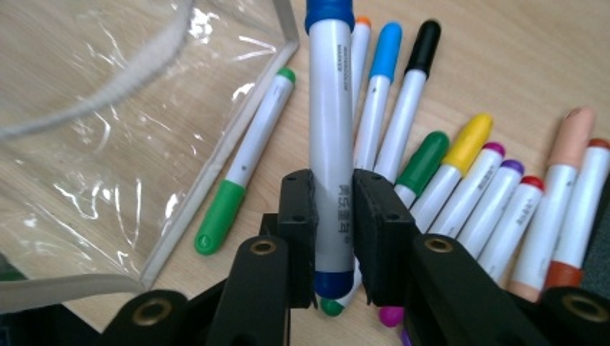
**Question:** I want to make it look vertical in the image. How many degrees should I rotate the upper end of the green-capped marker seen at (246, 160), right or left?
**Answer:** Turn it left by 25°

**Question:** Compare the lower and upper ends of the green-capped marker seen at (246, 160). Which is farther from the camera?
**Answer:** Upper

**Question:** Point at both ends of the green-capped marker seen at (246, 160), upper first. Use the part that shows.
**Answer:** (288, 69) and (202, 254)

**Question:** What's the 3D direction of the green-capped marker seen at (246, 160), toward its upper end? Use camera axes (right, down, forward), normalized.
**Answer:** (0.37, -0.90, 0.22)

